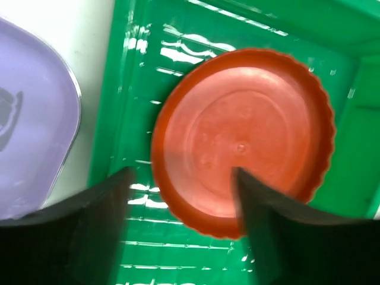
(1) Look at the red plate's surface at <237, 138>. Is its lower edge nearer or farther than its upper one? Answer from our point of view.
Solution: Farther
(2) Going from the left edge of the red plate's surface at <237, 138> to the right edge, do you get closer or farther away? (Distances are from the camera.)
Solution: Farther away
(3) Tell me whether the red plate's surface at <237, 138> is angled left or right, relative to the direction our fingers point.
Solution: Right
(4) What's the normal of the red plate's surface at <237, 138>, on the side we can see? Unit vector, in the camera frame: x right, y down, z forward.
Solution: [0.20, 0.23, -0.95]
